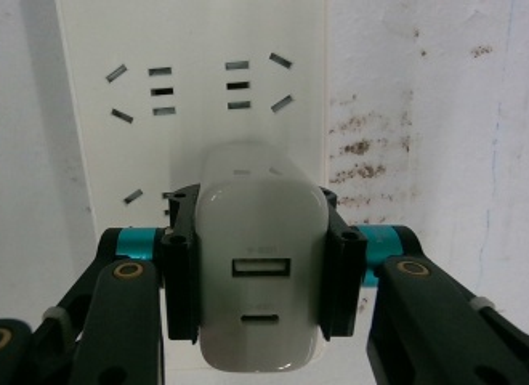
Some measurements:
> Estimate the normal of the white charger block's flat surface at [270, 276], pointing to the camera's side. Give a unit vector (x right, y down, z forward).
(0.14, 0.26, -0.95)
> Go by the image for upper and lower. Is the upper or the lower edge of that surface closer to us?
upper
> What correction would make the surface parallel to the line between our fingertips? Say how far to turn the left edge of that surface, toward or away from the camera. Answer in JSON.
{"turn": "none", "degrees": 0}
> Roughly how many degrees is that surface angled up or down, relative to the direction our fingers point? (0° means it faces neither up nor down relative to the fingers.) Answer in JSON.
{"direction": "up", "degrees": 3}
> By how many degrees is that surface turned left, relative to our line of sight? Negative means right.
-10
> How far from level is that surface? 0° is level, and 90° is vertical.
0 deg
